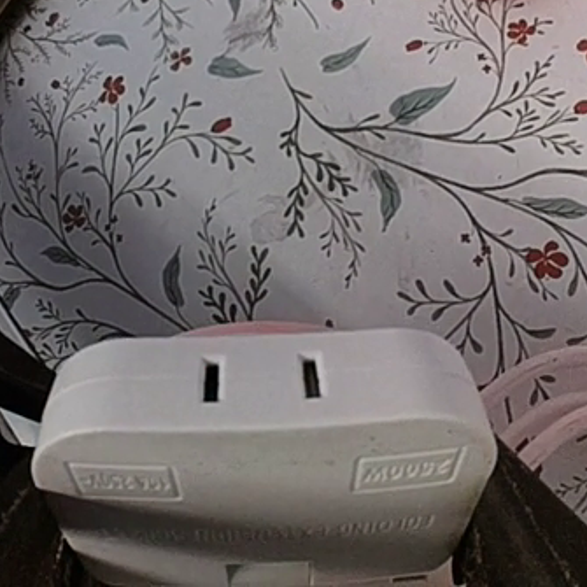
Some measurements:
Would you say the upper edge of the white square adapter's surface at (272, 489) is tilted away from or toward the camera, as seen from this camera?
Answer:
Toward
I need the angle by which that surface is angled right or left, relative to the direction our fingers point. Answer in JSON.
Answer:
{"direction": "right", "degrees": 1}
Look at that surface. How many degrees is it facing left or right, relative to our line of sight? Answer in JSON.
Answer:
{"direction": "right", "degrees": 4}
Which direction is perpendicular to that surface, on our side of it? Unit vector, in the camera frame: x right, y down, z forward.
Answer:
x=0.07, y=0.57, z=-0.82
